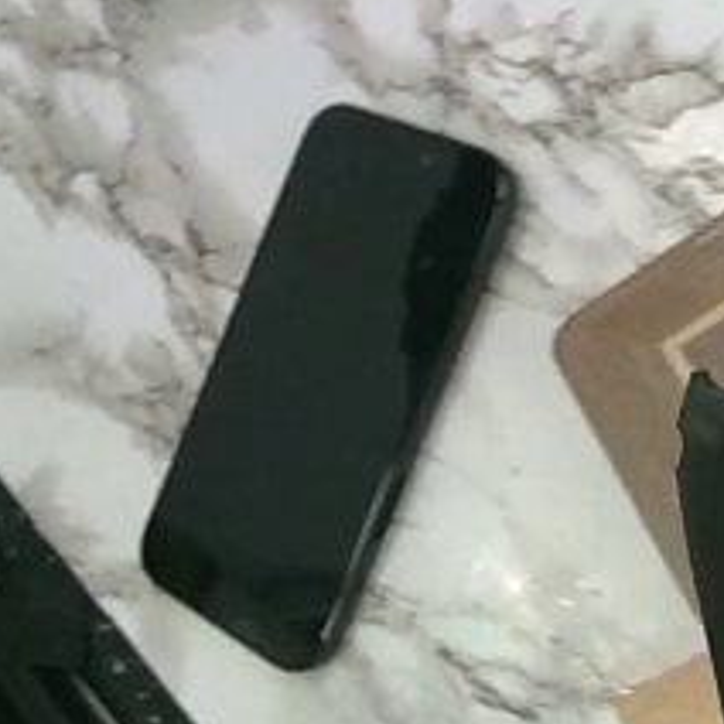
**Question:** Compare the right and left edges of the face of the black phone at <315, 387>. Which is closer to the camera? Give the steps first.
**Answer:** Normal (right, down, forward): (-0.54, -0.15, -0.83)
Result: The right edge

